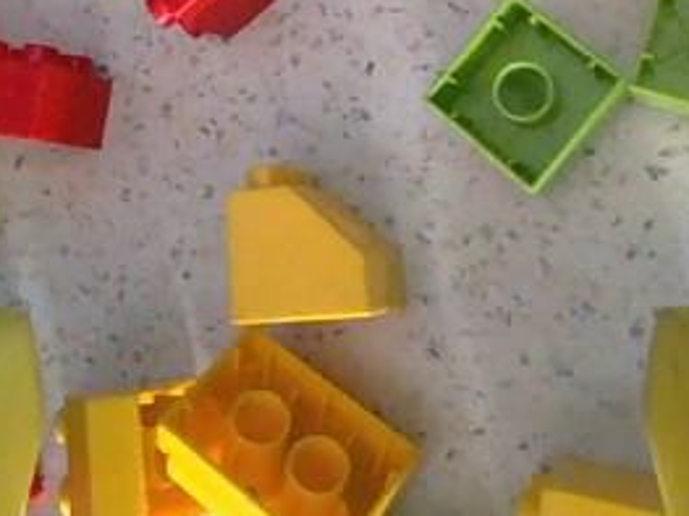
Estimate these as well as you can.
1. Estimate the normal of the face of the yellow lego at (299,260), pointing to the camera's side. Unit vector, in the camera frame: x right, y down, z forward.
x=-0.31, y=-0.01, z=-0.95
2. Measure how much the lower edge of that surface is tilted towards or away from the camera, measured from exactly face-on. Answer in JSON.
{"direction": "none", "degrees": 0}
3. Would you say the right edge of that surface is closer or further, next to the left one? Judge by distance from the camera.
Closer.
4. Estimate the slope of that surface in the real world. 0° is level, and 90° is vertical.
2 degrees.
